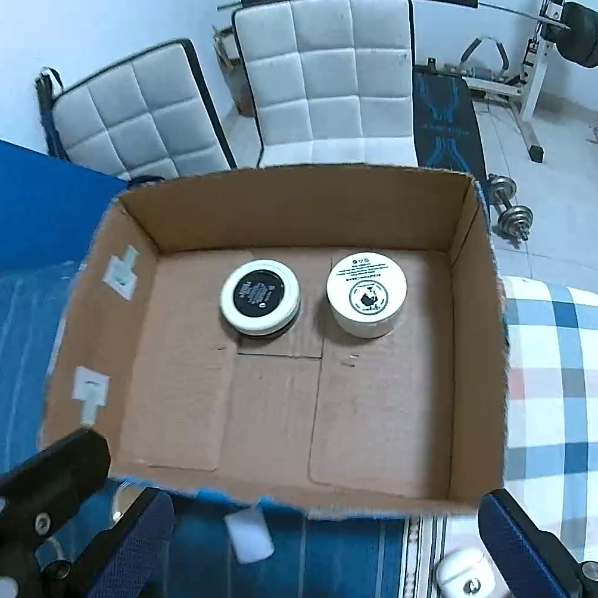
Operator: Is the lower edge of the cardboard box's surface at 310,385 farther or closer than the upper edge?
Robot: closer
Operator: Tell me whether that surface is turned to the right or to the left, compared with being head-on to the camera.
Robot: to the left
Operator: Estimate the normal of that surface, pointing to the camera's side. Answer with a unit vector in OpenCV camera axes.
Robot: (-0.17, -0.44, -0.88)
